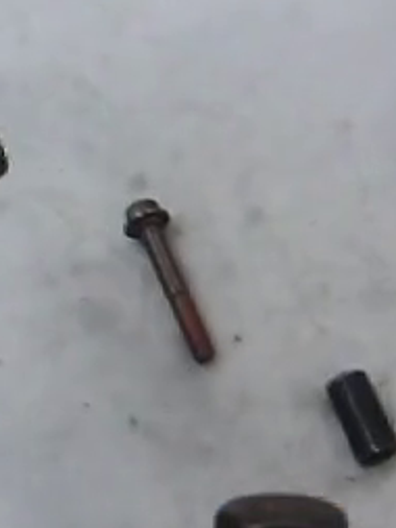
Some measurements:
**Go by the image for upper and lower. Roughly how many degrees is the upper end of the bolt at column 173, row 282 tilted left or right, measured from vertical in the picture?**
24 degrees left

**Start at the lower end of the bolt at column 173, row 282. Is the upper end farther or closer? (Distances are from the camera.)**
Farther

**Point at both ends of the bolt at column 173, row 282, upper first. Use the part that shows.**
column 136, row 201 and column 209, row 362

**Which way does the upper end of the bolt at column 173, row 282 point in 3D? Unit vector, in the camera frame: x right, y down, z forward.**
[-0.38, -0.82, 0.43]

